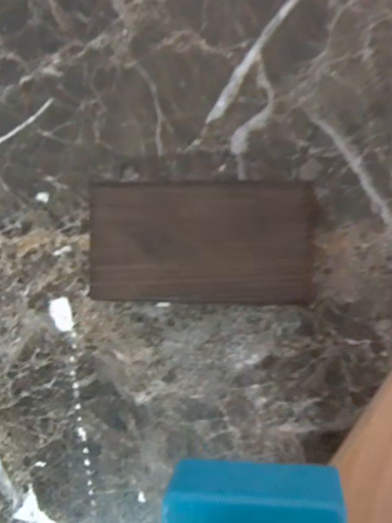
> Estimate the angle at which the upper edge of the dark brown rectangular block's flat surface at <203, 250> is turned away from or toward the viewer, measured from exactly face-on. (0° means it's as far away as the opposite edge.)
away by 4°
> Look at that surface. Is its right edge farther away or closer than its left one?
closer
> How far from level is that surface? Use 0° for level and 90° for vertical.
0°
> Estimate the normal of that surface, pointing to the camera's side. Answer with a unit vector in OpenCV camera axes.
x=-0.26, y=-0.06, z=-0.96
